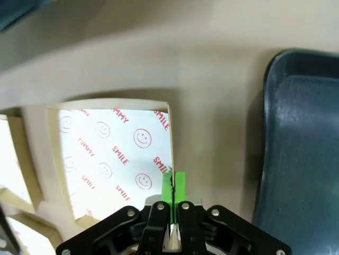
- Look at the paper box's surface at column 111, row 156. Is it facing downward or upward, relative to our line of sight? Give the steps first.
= Normal (right, down, forward): x=-0.22, y=0.22, z=-0.95
Result: Downward.
